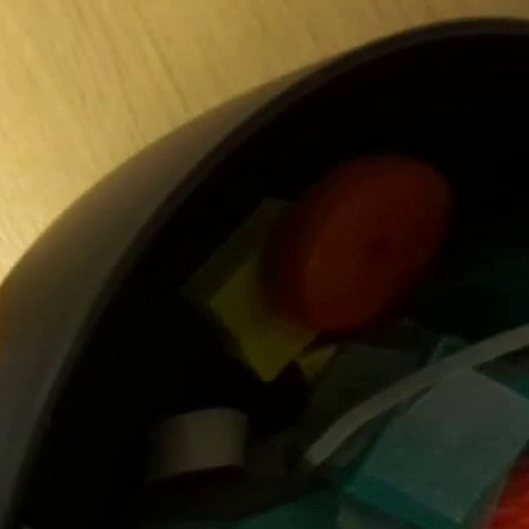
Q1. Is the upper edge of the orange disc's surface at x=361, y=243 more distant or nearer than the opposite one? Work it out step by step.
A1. Normal (right, down, forward): [0.51, 0.40, -0.76]
Result: Nearer

